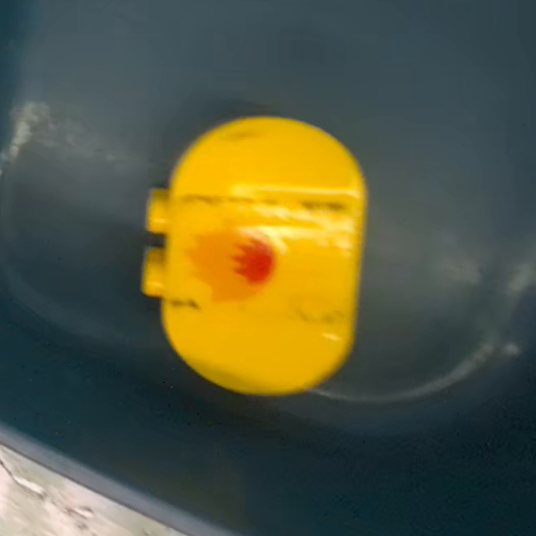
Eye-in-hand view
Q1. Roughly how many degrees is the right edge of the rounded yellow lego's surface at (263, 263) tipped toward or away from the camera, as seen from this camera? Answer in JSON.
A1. {"direction": "away", "degrees": 5}

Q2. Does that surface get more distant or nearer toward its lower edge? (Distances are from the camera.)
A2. More distant

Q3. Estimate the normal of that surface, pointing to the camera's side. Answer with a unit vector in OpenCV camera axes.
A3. x=0.09, y=0.18, z=-0.98

